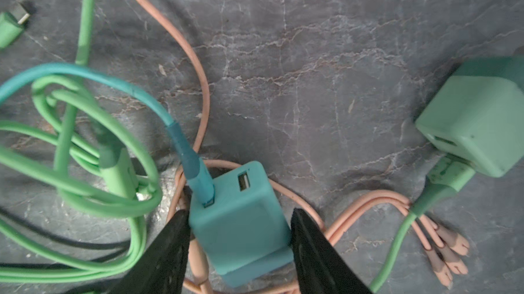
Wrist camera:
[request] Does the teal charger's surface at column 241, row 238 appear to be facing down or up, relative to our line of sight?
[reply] down
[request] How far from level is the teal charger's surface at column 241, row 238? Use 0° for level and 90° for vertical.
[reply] 4°
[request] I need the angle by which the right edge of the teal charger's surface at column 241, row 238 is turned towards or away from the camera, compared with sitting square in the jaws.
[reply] 3° away
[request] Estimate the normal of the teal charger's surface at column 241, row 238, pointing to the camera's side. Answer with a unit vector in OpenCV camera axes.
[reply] (0.17, 0.41, -0.90)
